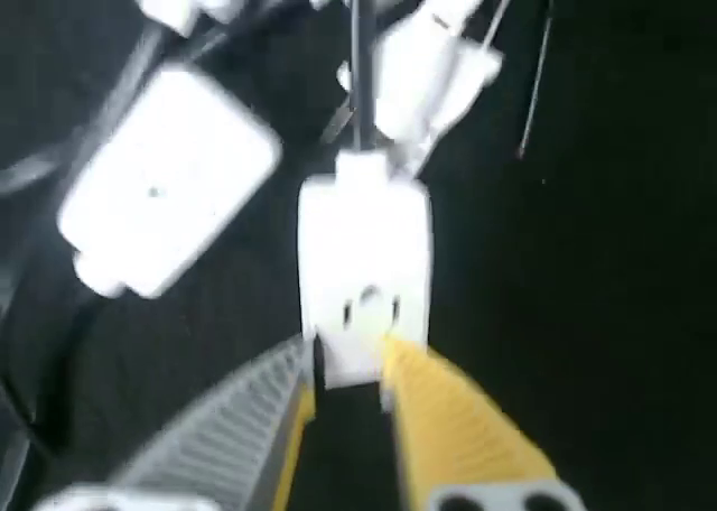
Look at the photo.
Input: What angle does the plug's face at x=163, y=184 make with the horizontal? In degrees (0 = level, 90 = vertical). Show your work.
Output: Normal (right, down, forward): (0.03, 0.36, -0.93)
Up: (0.06, 0.31, -0.95)
Result: 3°
